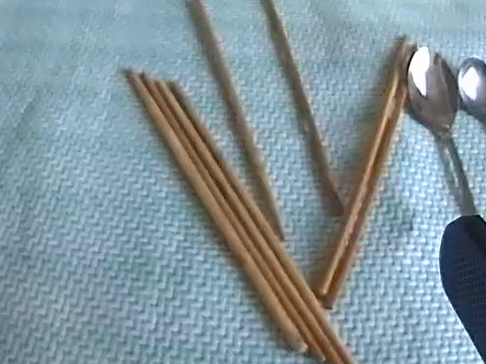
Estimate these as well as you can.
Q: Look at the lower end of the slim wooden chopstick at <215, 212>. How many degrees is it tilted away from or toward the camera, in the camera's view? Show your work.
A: Ends: lower <303, 352>; upper <129, 69>
Axis, upper to lower (right, down, forward): x=0.49, y=0.73, z=-0.49
Result: 31° toward.
